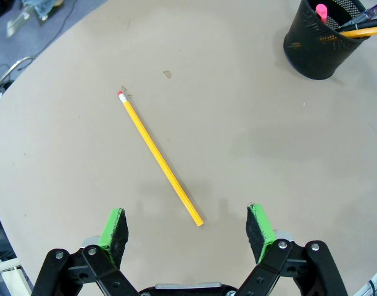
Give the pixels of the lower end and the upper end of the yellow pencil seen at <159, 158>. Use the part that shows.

<201, 224> and <119, 91>

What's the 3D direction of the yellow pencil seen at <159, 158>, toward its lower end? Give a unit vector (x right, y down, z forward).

[0.54, 0.83, -0.15]

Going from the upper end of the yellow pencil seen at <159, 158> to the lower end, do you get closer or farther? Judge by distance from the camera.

closer

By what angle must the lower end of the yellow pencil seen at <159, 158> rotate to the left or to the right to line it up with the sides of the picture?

turn it left by 32 degrees

